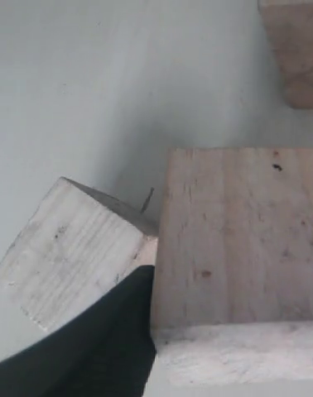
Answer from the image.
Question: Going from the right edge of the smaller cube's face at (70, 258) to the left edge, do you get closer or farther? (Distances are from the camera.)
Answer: Farther.

